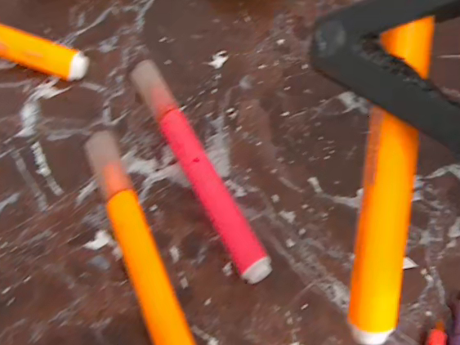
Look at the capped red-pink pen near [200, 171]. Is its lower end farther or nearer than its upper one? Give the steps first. Ends: lower [261, 279]; upper [139, 63]
Axis, upper to lower (right, down, forward): x=0.49, y=0.77, z=-0.41
Result: Nearer
